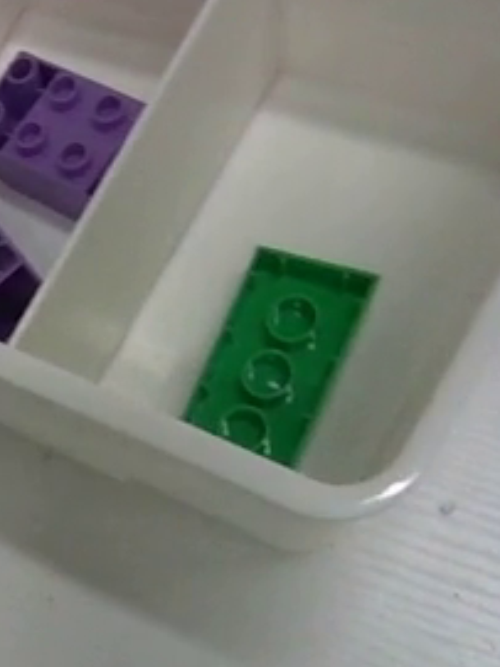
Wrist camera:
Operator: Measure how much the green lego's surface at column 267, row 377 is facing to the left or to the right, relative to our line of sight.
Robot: 1 deg to the left.
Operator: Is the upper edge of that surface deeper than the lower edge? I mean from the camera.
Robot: Yep.
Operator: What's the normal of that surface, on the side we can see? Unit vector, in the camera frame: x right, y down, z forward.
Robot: (-0.03, -0.37, -0.93)
